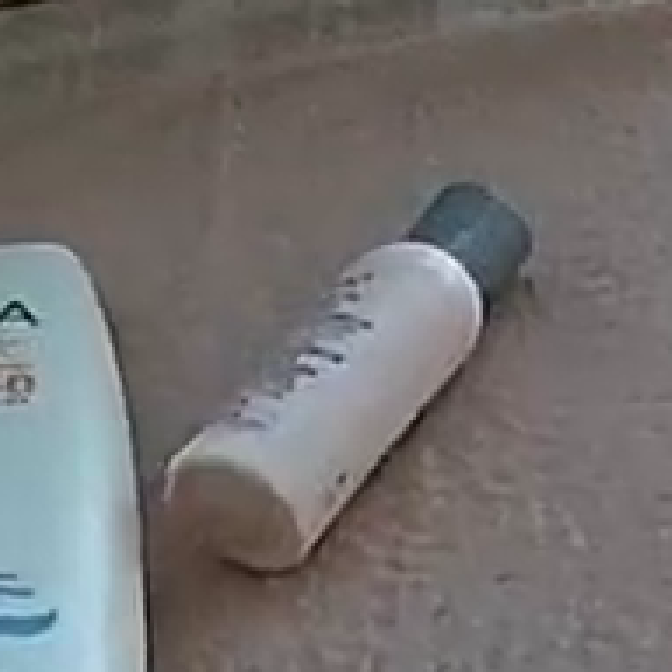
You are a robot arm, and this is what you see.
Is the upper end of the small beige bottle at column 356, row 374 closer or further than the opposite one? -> further
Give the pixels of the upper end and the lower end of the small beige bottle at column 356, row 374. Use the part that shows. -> column 509, row 203 and column 204, row 550
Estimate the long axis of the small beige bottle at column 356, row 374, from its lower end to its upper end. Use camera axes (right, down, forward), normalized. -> (0.49, -0.58, 0.65)
